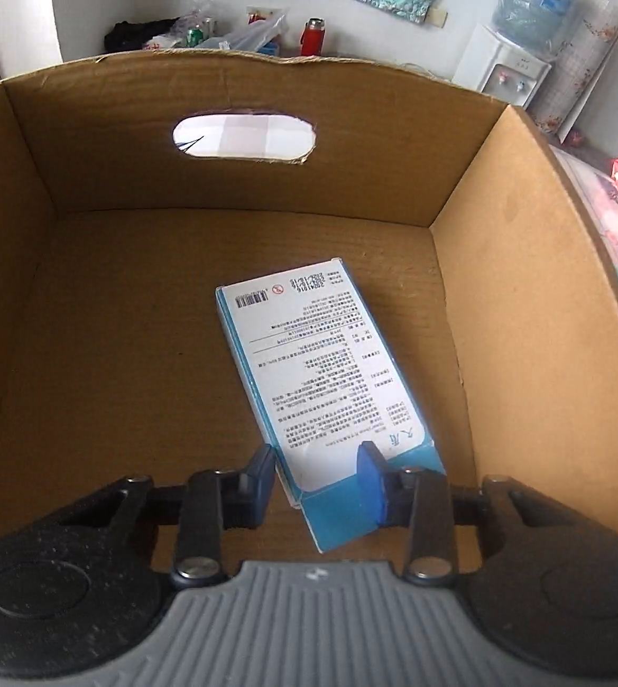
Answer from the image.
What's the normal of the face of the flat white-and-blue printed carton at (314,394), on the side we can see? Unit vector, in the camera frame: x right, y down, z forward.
x=0.13, y=-0.42, z=-0.90

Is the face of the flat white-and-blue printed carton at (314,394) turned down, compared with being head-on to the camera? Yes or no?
No

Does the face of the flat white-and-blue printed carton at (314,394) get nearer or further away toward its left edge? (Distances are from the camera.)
Nearer

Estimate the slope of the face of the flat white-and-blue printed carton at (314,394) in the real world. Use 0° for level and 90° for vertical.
2°

